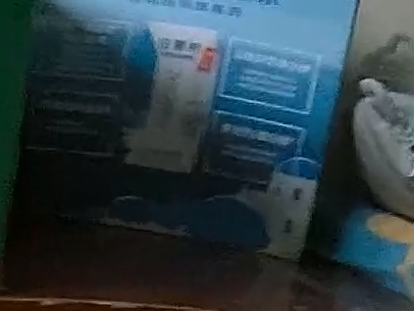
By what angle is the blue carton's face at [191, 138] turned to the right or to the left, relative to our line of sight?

3° left

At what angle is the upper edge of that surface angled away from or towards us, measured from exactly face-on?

1° away

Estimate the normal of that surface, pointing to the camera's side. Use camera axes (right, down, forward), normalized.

(-0.03, 0.00, -1.00)

